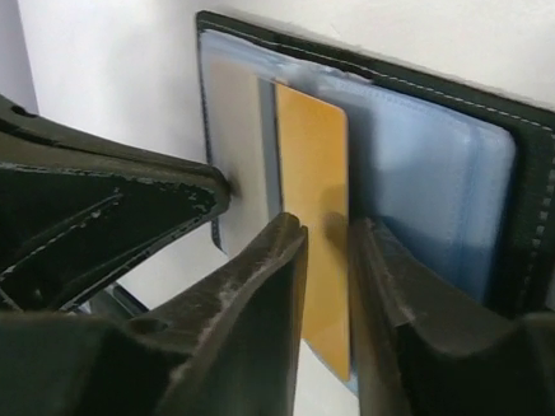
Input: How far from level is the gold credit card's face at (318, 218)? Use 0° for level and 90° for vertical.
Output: 3 degrees
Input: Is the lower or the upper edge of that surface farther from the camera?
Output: Lower
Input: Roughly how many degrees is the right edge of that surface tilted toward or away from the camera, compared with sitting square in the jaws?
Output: 53 degrees toward
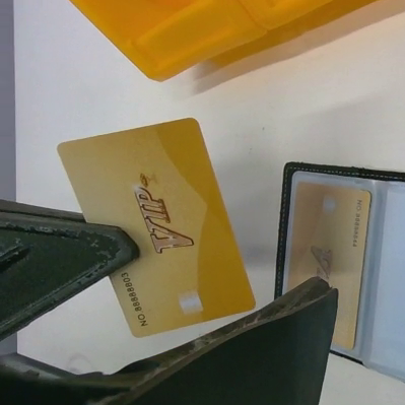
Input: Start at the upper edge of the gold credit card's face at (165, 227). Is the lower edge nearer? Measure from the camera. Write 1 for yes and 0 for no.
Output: 0
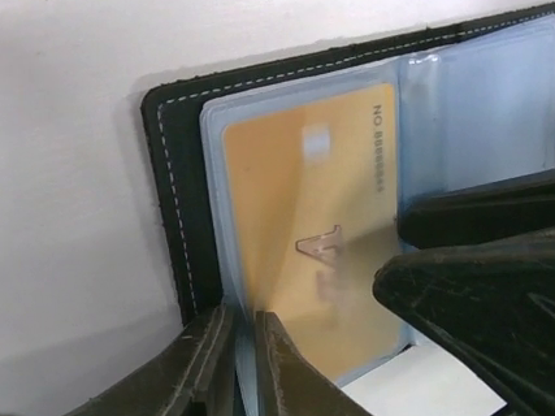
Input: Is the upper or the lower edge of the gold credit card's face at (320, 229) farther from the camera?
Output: Lower
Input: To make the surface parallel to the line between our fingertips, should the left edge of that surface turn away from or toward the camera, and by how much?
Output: Turn it 30 degrees away from the camera
